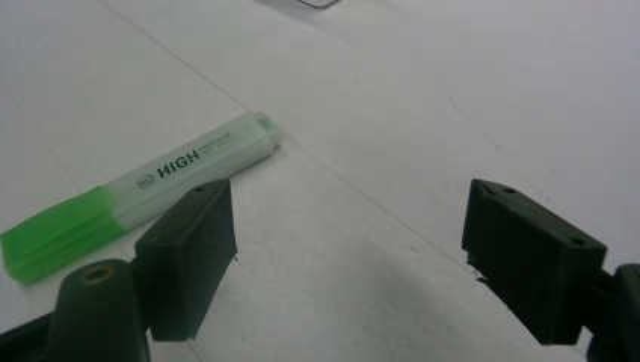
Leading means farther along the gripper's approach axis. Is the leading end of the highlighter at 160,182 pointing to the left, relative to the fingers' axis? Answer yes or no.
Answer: No.
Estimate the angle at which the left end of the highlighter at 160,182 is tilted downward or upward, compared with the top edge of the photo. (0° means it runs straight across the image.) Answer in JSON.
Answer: {"direction": "down", "degrees": 27}
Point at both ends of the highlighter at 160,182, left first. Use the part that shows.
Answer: 0,264 and 276,123
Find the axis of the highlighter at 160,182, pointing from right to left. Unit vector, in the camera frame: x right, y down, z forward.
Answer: (-0.80, 0.49, -0.35)
